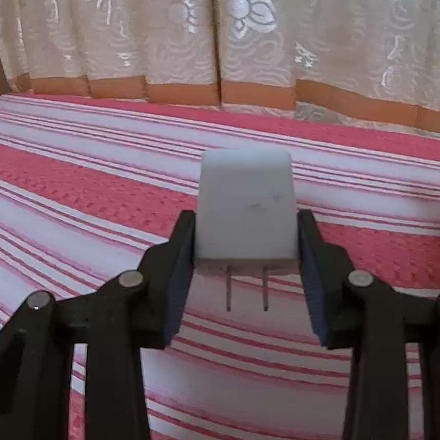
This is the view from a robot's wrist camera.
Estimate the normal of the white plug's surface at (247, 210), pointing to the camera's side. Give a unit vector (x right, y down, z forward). (-0.06, -0.41, -0.91)
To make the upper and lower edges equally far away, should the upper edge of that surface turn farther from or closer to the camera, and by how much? Turn it closer to the camera by 26°.
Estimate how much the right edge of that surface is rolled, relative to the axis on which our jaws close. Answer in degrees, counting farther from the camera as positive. 0
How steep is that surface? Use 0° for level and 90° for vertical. 21°.
